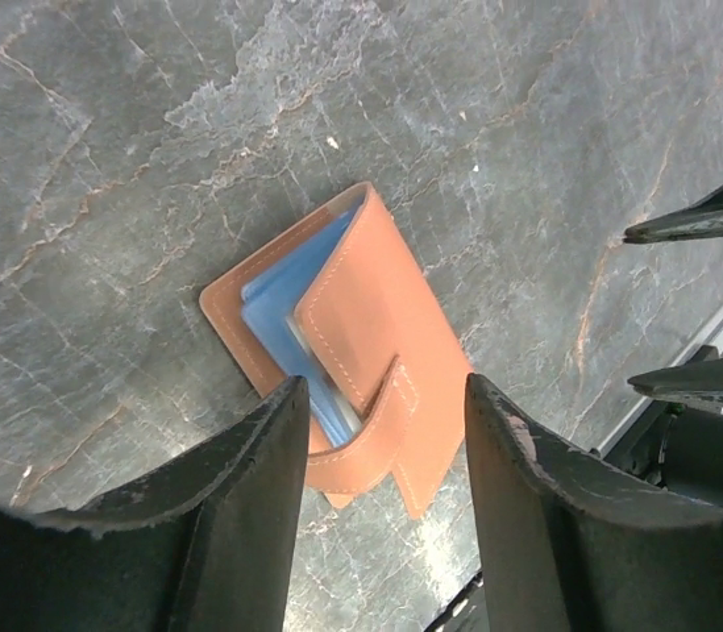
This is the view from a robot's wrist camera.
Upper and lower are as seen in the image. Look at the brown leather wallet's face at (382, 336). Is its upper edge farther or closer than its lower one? Farther
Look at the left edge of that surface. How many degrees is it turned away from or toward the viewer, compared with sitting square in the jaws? Toward the viewer by 58°
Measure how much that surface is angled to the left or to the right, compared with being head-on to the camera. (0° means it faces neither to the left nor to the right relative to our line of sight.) To the right by 57°
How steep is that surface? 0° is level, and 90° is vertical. 22°
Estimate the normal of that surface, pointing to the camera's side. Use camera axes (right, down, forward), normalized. x=0.82, y=-0.13, z=-0.56
